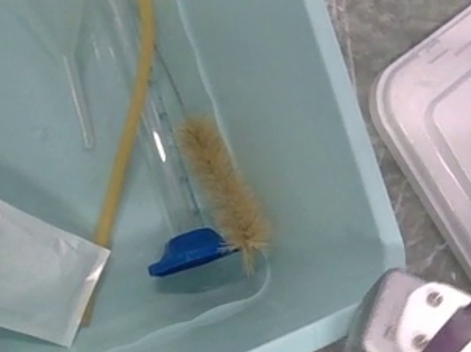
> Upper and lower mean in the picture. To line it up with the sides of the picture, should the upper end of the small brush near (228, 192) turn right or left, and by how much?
Turn it 27 deg right.
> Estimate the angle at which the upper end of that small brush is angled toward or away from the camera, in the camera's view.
22 deg away.
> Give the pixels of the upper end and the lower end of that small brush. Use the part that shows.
(189, 117) and (265, 265)
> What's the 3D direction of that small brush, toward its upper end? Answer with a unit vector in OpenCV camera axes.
(-0.43, -0.82, 0.38)
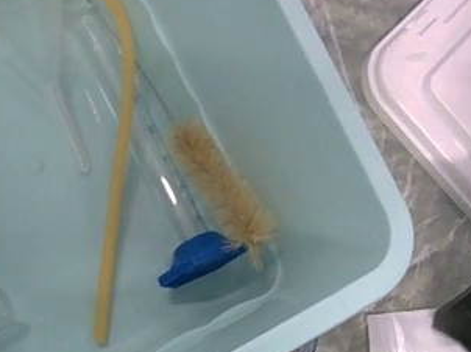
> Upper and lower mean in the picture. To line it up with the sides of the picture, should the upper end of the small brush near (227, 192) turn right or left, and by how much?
Turn it 35 deg right.
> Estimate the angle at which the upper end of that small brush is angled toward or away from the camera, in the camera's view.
24 deg away.
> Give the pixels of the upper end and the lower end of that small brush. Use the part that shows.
(178, 124) and (274, 258)
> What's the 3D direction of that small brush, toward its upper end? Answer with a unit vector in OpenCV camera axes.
(-0.54, -0.74, 0.41)
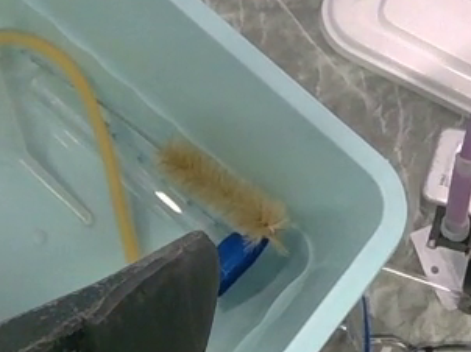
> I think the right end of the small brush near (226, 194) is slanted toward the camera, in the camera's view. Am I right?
Yes.
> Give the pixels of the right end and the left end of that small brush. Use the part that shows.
(289, 239) and (161, 148)
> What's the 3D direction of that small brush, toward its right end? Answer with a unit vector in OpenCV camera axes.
(0.74, 0.54, -0.41)
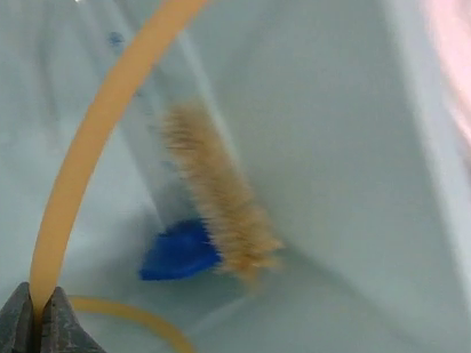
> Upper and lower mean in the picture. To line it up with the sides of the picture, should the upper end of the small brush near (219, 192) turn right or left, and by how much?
Turn it 27 deg right.
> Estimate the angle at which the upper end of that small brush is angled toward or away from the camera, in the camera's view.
2 deg toward.
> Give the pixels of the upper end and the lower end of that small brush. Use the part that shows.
(175, 106) and (263, 281)
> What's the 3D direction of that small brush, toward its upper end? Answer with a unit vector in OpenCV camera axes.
(-0.44, -0.90, -0.02)
